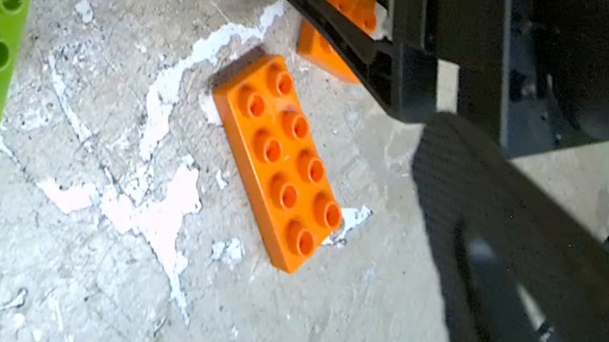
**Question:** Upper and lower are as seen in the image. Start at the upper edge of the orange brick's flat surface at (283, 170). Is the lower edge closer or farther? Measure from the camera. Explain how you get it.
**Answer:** Normal (right, down, forward): [0.66, 0.14, -0.73]
Result: farther

